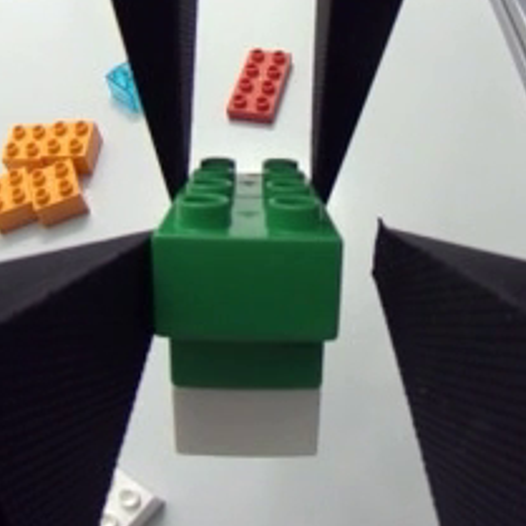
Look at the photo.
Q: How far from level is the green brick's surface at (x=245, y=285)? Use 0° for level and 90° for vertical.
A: 49°
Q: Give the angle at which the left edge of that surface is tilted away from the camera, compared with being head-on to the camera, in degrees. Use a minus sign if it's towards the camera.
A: 3
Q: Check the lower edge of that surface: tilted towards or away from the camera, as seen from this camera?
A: away
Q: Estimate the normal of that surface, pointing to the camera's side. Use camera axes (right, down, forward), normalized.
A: [-0.02, 0.33, -0.94]
